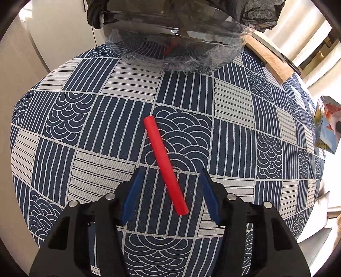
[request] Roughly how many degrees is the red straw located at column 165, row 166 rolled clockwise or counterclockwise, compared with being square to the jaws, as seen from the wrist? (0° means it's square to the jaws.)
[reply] counterclockwise by 24 degrees
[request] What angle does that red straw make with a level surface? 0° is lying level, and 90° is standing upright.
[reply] 0 degrees
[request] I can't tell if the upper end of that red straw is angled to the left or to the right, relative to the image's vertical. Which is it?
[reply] to the left
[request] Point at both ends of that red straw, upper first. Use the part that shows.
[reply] column 147, row 116 and column 184, row 214
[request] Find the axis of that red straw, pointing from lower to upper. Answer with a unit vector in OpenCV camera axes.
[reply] (-0.36, -0.90, 0.23)
